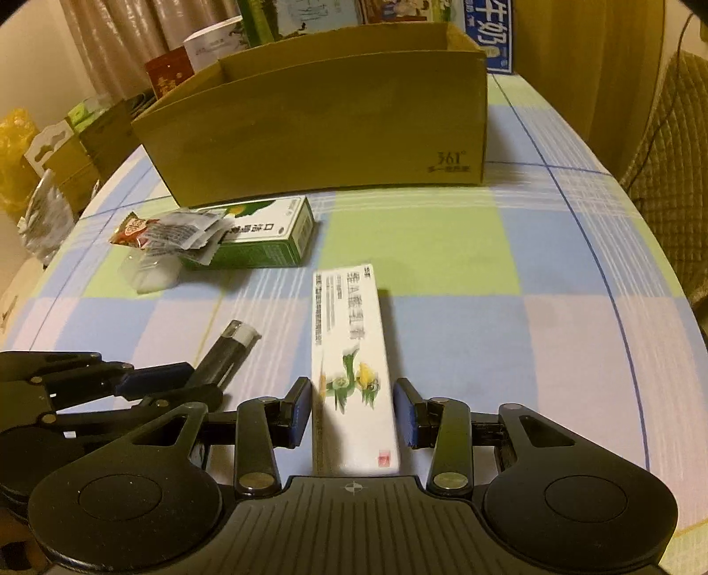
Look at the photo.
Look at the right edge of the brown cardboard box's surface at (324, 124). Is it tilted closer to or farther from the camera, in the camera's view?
closer
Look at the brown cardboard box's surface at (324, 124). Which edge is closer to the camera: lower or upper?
upper
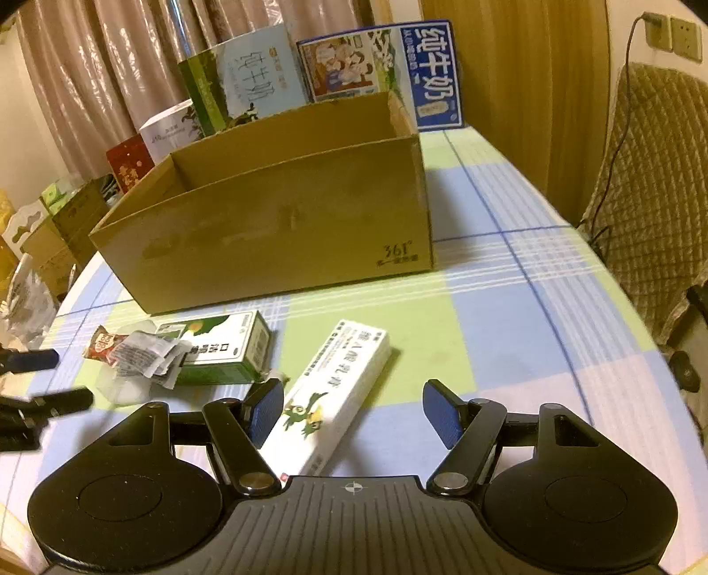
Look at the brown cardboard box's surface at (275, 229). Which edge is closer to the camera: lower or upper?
upper
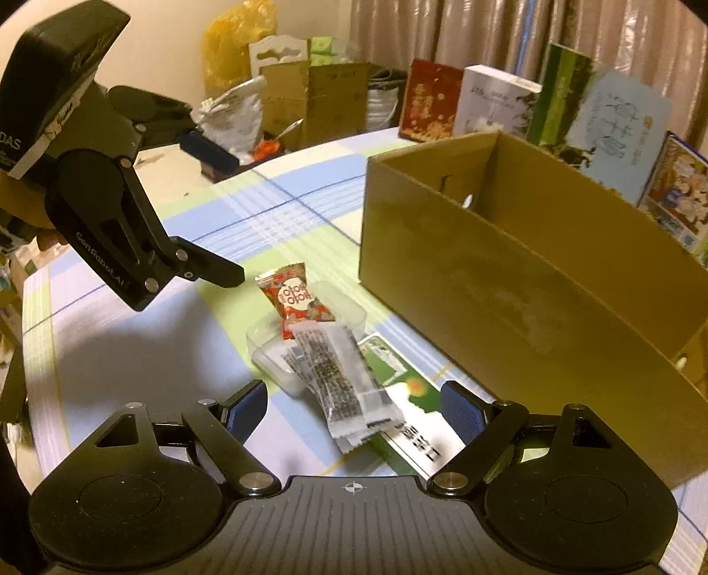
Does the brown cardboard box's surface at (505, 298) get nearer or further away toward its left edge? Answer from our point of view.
further away
